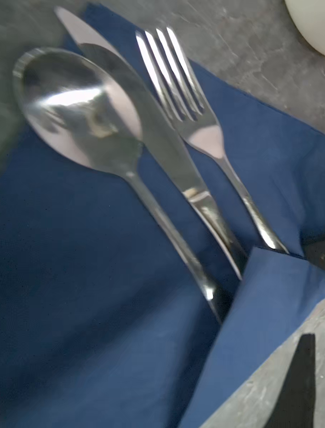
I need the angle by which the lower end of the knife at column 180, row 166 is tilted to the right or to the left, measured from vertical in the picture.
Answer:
32 degrees to the right
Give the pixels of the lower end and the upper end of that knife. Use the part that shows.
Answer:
column 248, row 273 and column 76, row 2
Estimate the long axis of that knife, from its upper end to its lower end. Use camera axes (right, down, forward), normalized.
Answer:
[0.53, 0.85, 0.01]
